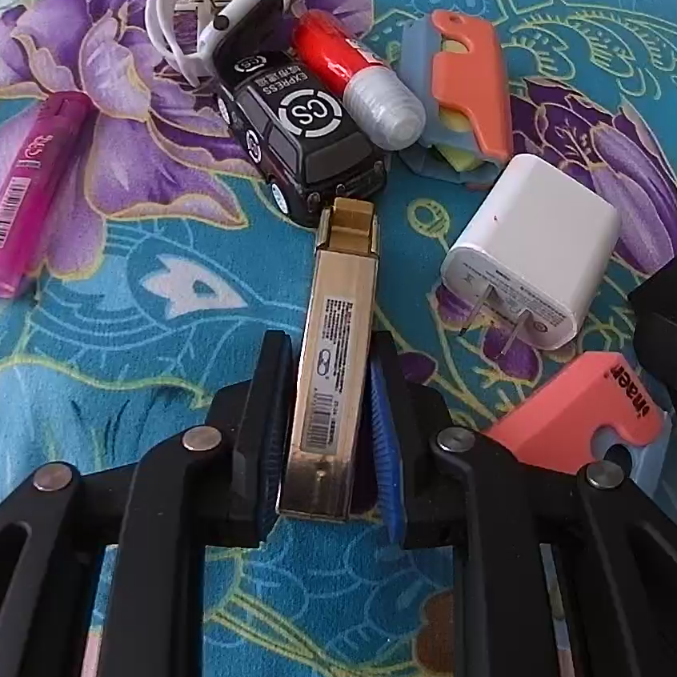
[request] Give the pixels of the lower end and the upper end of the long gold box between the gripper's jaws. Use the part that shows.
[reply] (310, 520) and (352, 198)
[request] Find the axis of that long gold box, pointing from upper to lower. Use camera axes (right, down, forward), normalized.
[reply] x=-0.11, y=0.92, z=-0.37
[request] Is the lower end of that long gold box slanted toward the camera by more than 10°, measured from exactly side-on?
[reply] Yes.
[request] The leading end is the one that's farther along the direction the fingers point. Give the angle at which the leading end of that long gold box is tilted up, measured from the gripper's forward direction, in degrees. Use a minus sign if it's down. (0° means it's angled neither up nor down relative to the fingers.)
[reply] 39
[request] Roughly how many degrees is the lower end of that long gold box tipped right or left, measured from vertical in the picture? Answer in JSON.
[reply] {"direction": "left", "degrees": 7}
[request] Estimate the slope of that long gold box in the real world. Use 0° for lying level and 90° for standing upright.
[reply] 3°.
